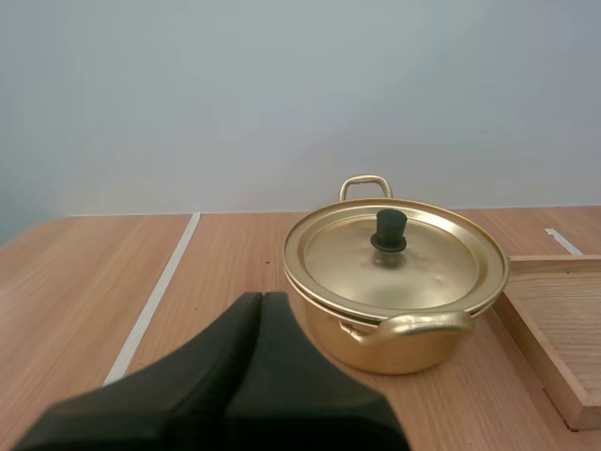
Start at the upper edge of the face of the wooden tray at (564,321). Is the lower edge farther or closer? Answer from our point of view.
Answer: closer
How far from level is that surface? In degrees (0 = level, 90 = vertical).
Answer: 1 degree
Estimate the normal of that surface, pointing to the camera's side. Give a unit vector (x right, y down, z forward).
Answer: (-0.04, -0.87, -0.49)
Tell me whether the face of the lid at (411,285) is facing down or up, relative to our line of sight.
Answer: up
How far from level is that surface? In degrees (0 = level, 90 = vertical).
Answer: 2 degrees
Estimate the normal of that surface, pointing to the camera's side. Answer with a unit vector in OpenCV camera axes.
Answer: (-0.05, -0.88, -0.47)
